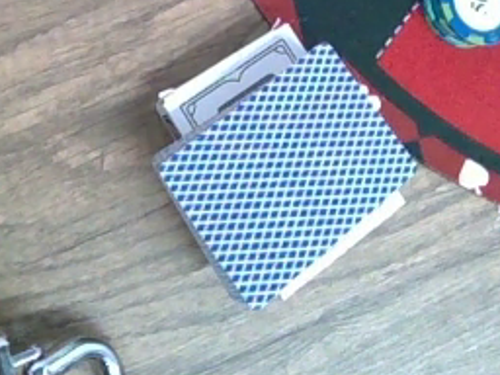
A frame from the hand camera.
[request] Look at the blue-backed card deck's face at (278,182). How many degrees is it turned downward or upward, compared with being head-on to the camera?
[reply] Downward by 1°
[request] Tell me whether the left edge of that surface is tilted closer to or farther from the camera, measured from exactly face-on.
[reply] Closer to the camera
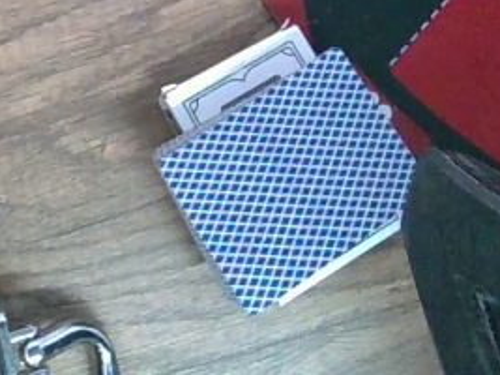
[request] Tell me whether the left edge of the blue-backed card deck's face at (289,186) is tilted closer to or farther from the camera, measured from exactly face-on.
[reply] Closer to the camera
